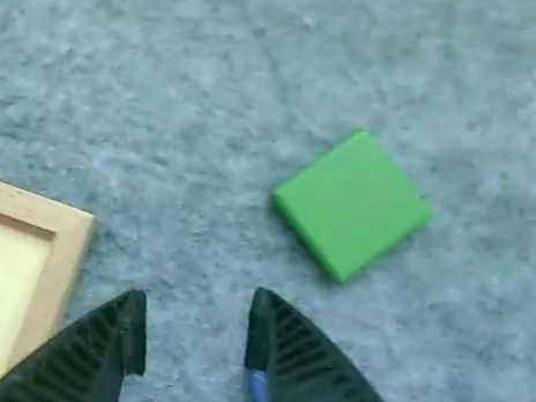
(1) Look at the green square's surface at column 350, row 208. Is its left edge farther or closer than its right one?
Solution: Closer
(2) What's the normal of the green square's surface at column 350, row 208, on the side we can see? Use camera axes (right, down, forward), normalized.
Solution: [0.08, -0.13, -0.99]
